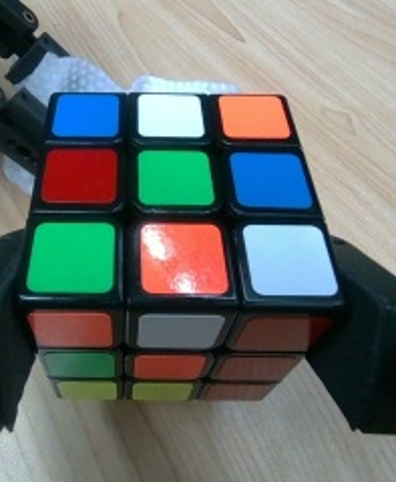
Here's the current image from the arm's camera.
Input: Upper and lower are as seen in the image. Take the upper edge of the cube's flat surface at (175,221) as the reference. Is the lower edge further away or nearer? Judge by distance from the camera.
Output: Nearer
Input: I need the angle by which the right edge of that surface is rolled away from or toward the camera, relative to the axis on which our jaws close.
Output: 1° away
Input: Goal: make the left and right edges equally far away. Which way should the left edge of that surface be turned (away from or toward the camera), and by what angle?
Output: Turn it 8° away from the camera
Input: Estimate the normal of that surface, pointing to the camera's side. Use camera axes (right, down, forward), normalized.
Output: [0.16, -0.54, -0.83]
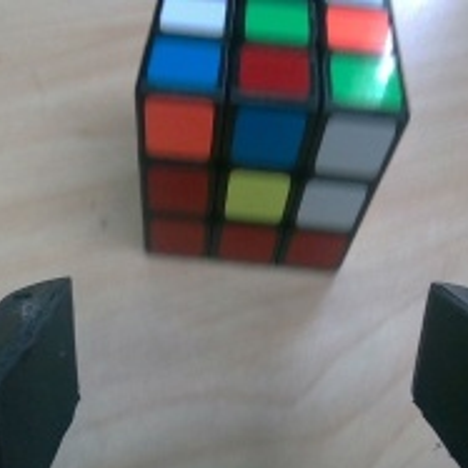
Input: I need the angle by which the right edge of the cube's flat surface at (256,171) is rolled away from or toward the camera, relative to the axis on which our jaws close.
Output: 5° toward
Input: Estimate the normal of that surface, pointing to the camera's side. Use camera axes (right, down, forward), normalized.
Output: [-0.05, 0.76, -0.64]
